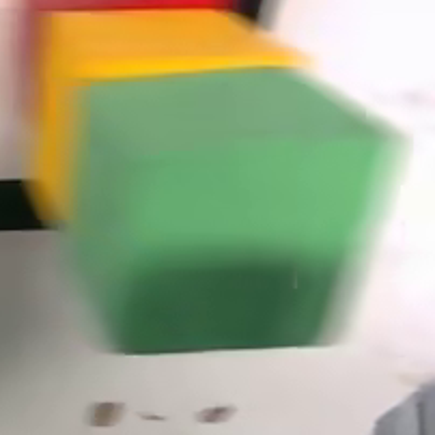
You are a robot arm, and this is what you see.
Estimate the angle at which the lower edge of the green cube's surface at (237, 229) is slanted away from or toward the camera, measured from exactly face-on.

27° away from the camera

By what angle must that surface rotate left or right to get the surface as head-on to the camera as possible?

turn it 24° left

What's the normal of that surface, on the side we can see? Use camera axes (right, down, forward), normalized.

[0.36, 0.41, -0.84]

